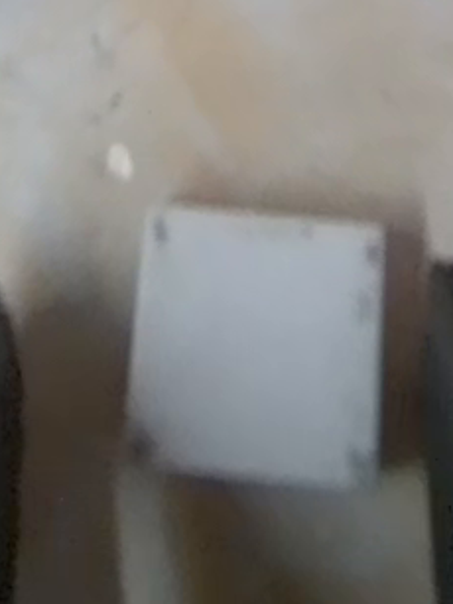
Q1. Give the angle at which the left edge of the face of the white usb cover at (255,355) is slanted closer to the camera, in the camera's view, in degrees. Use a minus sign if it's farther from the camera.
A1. 1

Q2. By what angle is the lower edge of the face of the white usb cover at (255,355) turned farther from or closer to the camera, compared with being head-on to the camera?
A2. 2° farther from the camera.

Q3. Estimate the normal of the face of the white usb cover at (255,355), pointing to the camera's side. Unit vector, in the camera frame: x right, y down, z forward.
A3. x=-0.01, y=0.00, z=-1.00

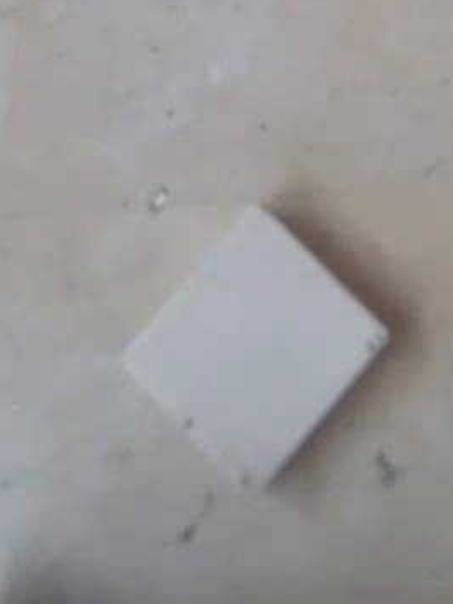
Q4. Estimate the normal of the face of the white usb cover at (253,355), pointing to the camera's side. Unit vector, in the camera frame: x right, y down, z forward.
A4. x=-0.08, y=0.02, z=-1.00

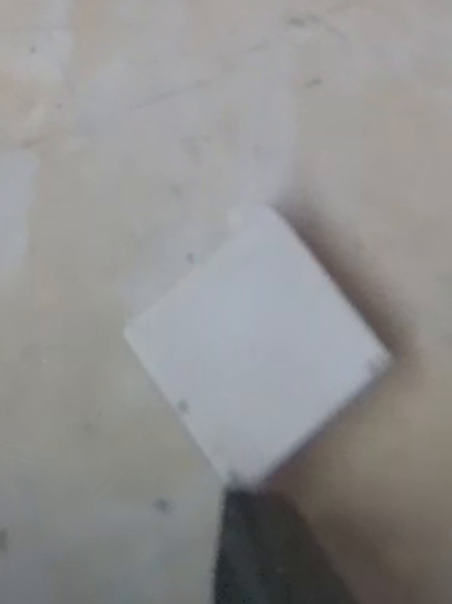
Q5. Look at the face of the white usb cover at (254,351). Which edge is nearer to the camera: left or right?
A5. The left edge.

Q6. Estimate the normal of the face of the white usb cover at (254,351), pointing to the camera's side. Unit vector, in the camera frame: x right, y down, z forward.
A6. x=0.13, y=-0.04, z=-0.99

